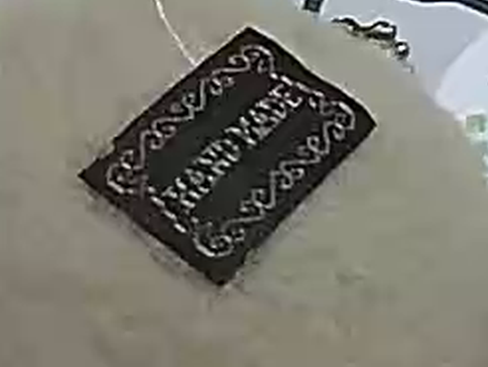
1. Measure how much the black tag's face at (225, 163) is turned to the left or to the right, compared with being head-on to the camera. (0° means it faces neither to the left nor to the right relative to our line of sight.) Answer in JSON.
{"direction": "right", "degrees": 10}
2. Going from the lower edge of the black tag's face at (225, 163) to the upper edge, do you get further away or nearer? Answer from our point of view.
further away
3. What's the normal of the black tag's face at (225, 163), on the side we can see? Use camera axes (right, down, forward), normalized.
x=0.17, y=-0.46, z=-0.87
